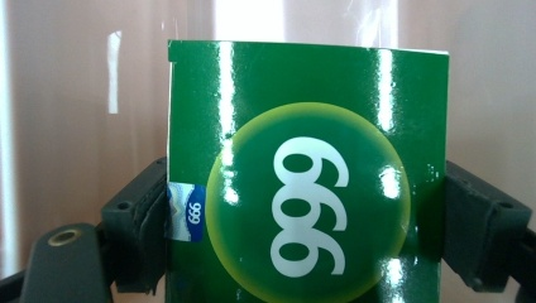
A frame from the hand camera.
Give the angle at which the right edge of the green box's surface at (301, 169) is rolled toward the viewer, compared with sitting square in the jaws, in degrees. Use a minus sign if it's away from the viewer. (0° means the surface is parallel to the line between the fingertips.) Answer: 1
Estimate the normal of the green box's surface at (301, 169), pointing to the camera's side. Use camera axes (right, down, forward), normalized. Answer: (-0.01, 0.03, -1.00)
